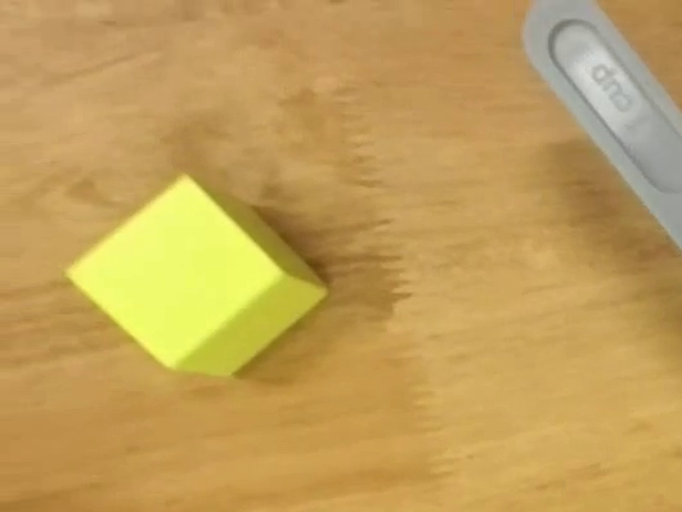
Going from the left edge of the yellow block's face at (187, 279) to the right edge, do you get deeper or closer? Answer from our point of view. Closer.
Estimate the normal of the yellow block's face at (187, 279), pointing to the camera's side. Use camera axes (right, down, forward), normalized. x=-0.23, y=-0.02, z=-0.97
